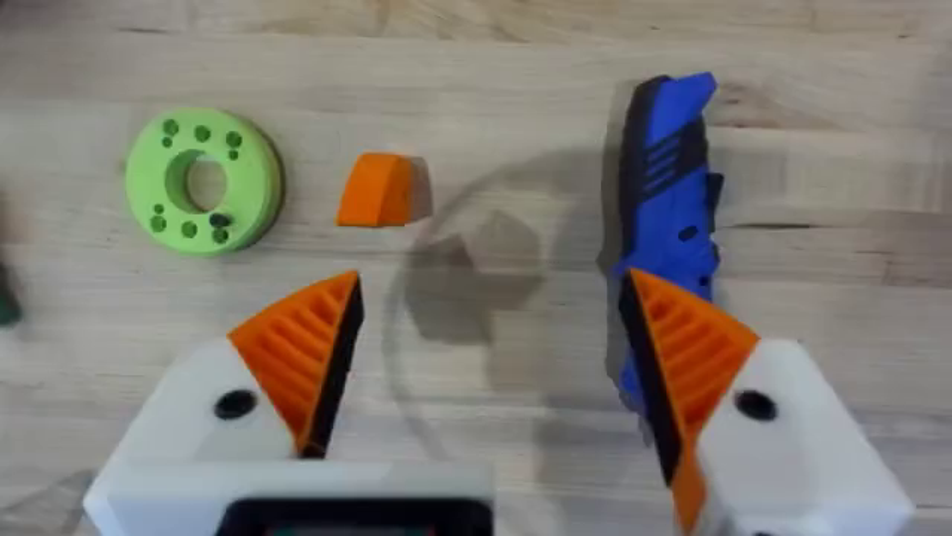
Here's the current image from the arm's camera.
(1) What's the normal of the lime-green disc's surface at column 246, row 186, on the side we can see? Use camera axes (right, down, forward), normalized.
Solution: [-0.05, 0.10, -0.99]
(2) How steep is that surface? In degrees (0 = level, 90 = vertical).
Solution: 0 degrees
